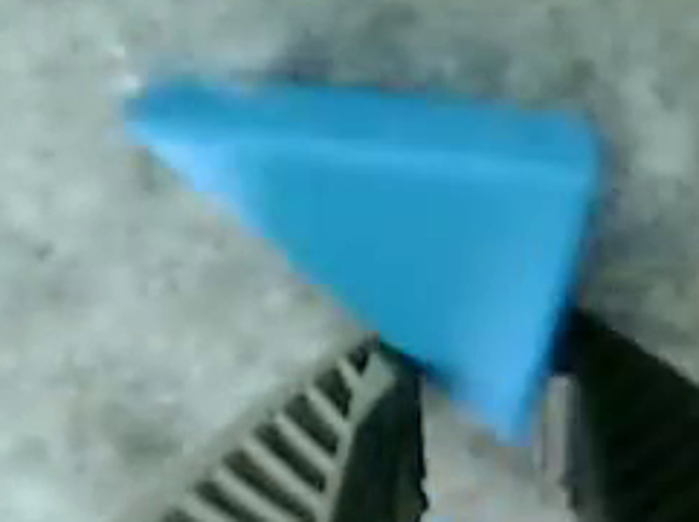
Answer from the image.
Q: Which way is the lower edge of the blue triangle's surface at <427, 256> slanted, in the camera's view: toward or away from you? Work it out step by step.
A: Normal (right, down, forward): [-0.14, 0.70, -0.70]
Result: Away.
